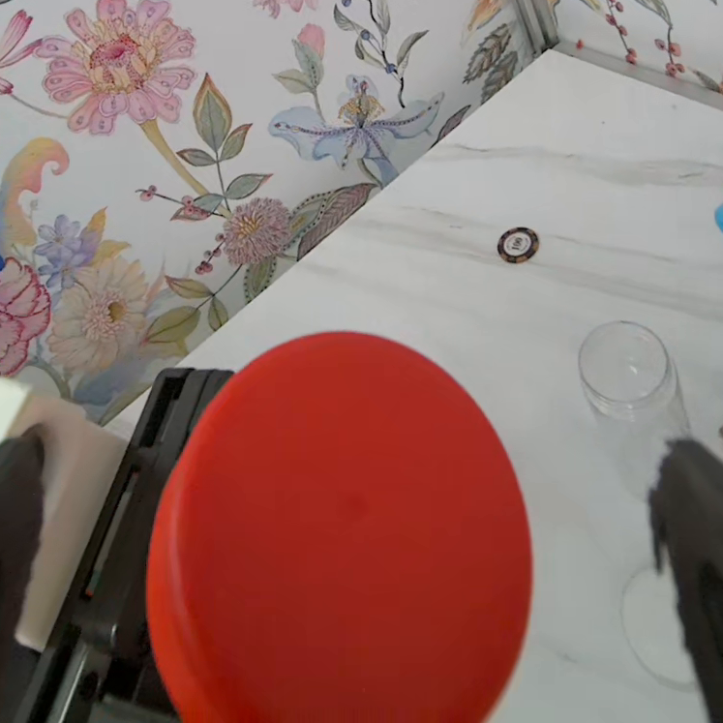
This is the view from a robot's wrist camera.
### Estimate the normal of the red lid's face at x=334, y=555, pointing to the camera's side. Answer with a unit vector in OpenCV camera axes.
(0.17, -0.34, -0.92)

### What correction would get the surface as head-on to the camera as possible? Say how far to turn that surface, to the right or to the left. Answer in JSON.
{"turn": "left", "degrees": 8}

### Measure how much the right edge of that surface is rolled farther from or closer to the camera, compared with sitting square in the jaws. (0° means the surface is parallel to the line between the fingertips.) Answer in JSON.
{"direction": "farther", "degrees": 9}

